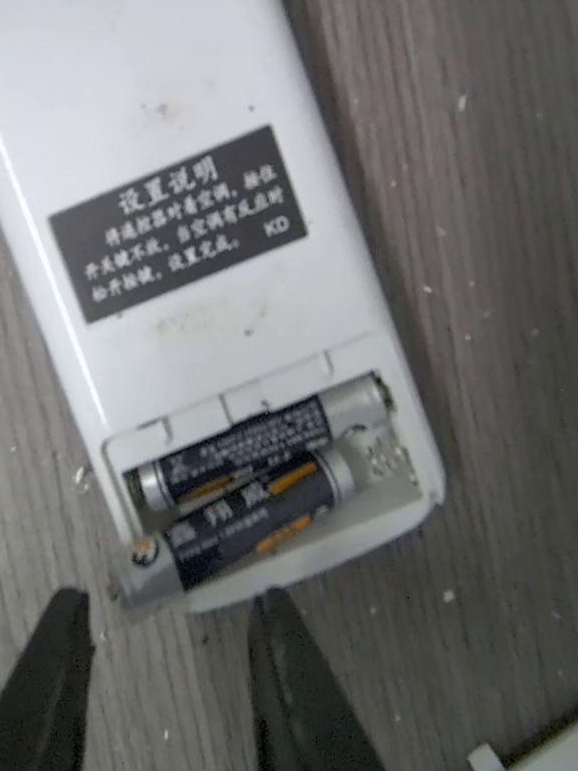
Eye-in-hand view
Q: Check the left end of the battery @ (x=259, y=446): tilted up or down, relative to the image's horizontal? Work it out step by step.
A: Ends: left (x=133, y=503); right (x=385, y=389)
Result: down
